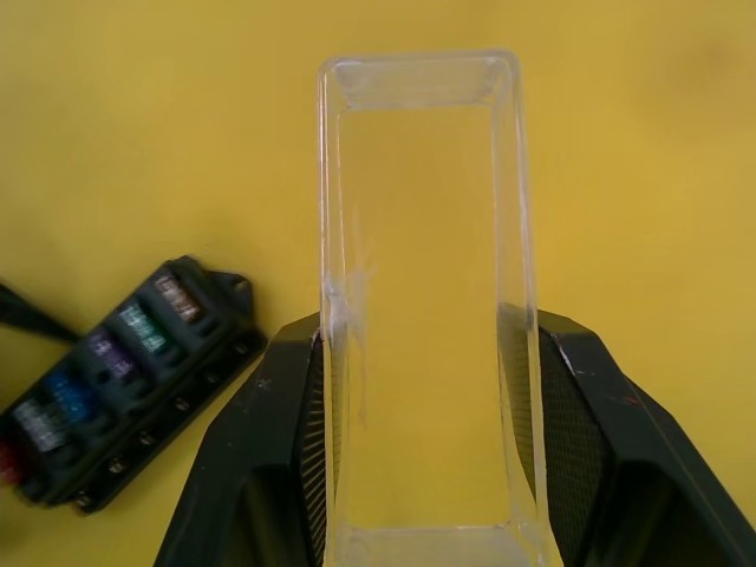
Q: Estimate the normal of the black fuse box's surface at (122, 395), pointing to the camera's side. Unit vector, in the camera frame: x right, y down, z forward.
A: [-0.05, -0.20, -0.98]
